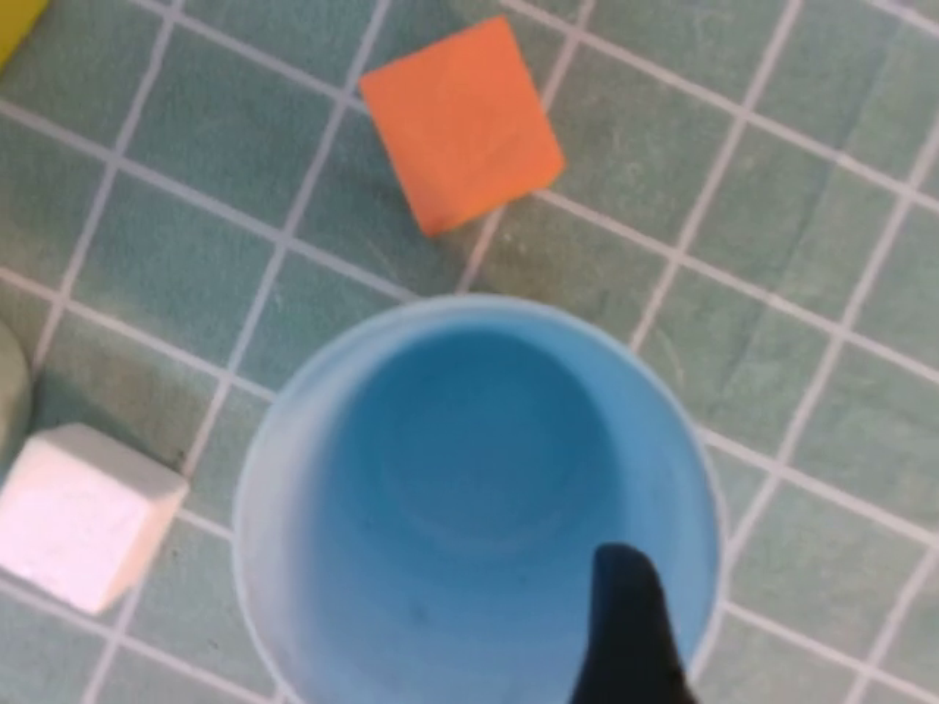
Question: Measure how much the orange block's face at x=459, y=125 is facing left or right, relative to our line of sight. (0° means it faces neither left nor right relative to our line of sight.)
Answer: 0°

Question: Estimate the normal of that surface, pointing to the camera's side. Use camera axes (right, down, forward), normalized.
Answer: x=0.02, y=0.09, z=-1.00

